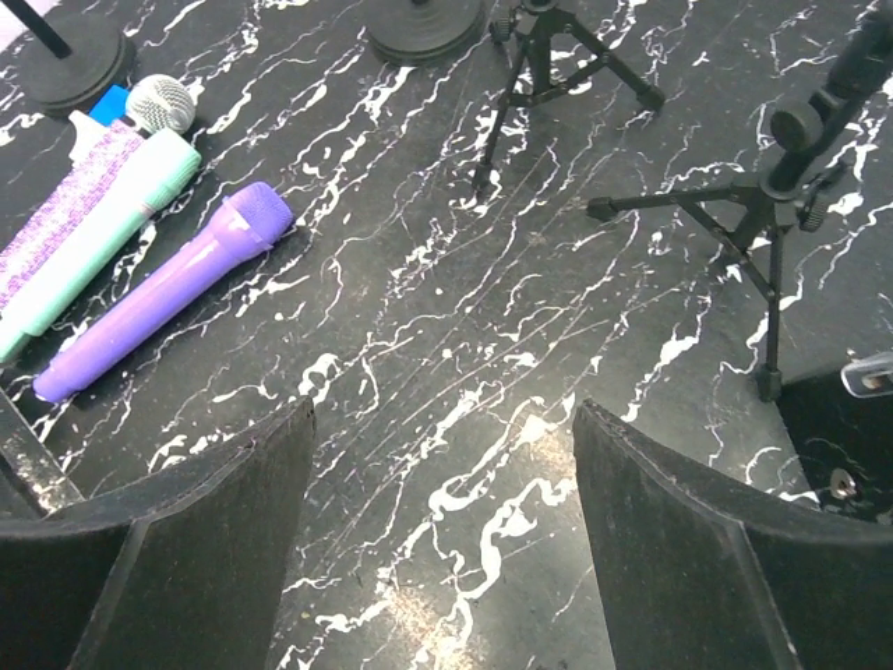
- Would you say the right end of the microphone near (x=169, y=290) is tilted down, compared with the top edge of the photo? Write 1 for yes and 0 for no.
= 0
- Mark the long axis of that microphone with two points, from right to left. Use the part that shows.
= (x=280, y=197) and (x=41, y=398)
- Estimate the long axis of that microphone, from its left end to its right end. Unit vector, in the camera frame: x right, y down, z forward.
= (0.77, -0.63, -0.01)
